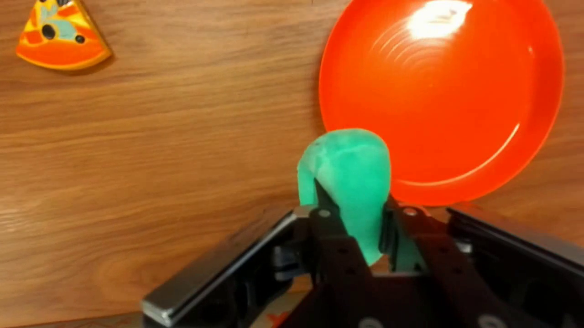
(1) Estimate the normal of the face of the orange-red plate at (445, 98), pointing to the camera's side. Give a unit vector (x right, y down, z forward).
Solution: x=0.02, y=0.15, z=-0.99
